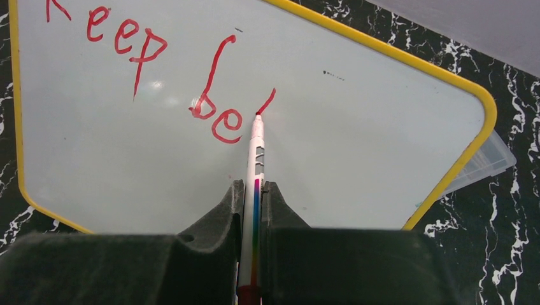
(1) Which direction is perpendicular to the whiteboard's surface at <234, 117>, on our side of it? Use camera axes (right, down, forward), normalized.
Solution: [-0.20, 0.35, -0.91]
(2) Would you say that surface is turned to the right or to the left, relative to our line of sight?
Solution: Left
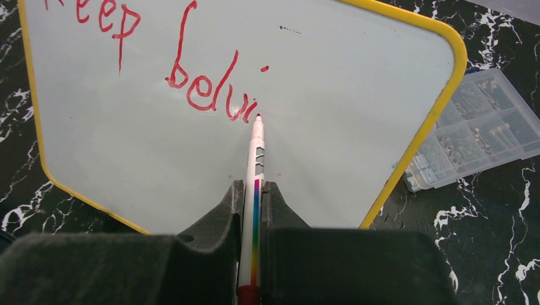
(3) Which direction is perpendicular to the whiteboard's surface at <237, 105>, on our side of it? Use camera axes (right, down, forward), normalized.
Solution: [-0.33, 0.38, -0.86]
